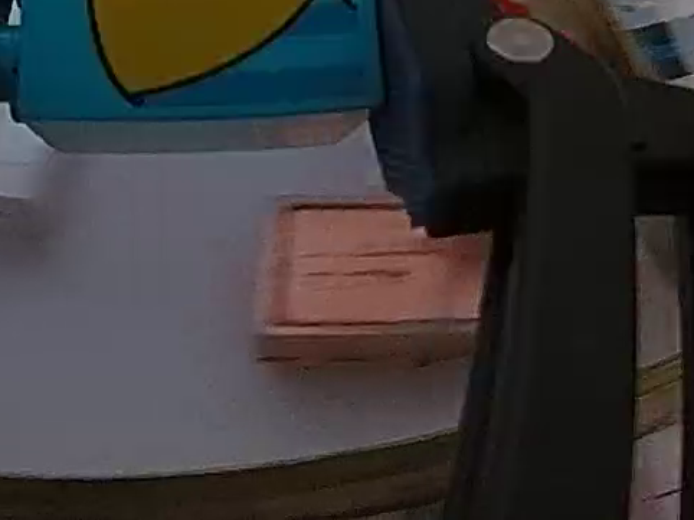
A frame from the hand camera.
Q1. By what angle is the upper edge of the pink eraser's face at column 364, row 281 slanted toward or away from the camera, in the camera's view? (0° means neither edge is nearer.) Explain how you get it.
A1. Normal (right, down, forward): (0.01, -0.53, -0.85)
Result: 31° away from the camera

